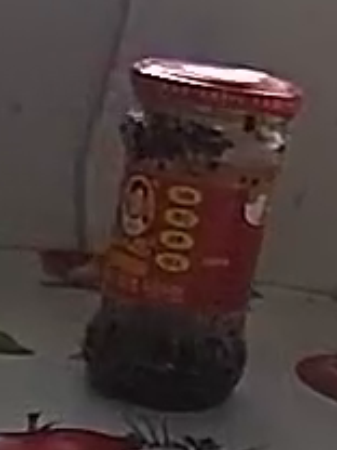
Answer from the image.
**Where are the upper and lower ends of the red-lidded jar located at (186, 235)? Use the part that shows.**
(213, 64) and (161, 408)

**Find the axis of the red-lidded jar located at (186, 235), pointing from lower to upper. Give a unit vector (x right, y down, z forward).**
[0.13, -0.96, -0.25]

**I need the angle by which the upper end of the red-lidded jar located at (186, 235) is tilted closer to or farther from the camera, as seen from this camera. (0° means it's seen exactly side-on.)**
15 degrees closer

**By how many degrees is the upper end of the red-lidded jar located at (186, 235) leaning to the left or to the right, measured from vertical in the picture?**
9 degrees right

